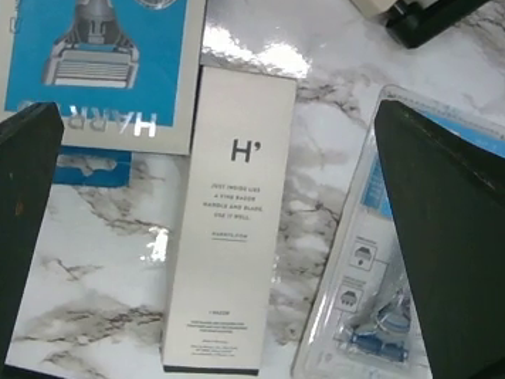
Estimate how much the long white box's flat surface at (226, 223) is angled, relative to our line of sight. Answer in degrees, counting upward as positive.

-14

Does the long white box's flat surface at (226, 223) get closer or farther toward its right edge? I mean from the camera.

Farther

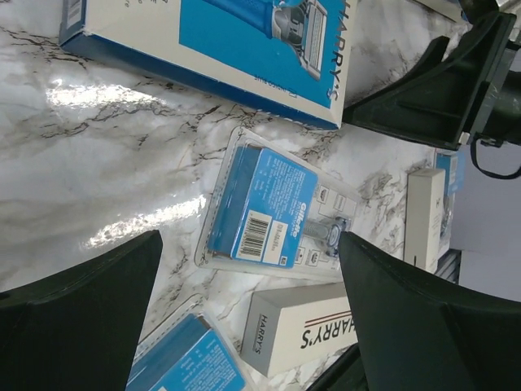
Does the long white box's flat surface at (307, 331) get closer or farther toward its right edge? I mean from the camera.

Farther

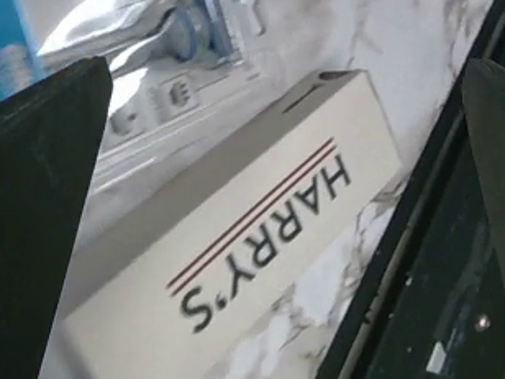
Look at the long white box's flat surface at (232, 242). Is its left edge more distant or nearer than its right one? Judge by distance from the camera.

Nearer

